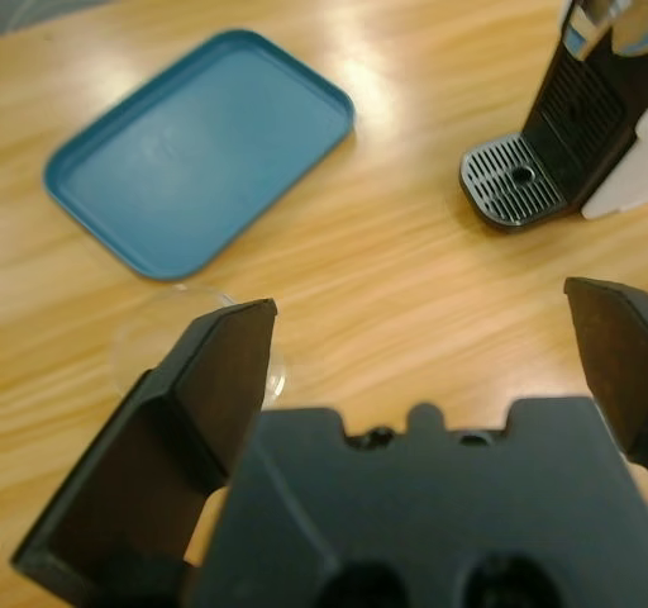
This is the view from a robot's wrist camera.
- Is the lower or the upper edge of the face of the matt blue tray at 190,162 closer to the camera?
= lower
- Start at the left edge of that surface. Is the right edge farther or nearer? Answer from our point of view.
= nearer
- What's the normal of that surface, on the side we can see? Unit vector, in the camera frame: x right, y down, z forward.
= [-0.12, -0.33, -0.94]
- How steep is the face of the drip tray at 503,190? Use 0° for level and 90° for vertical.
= 1 deg
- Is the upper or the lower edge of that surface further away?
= upper
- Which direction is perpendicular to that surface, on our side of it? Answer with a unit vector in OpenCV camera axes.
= [-0.14, -0.33, -0.93]
